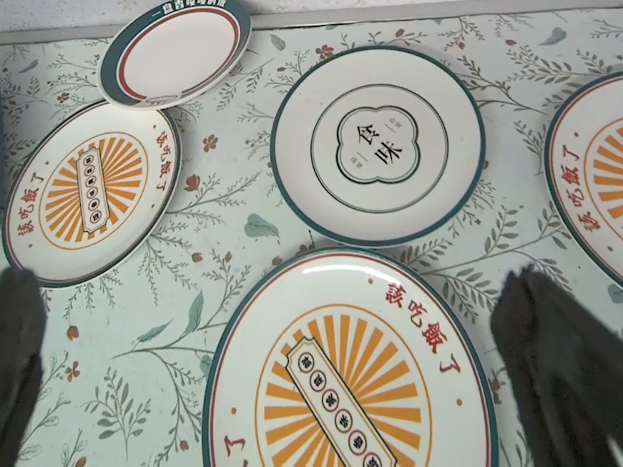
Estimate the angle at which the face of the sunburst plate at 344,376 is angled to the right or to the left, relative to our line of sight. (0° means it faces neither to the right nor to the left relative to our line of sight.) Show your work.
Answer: Normal (right, down, forward): (-0.20, -0.34, -0.92)
Result: To the left by 9 degrees.
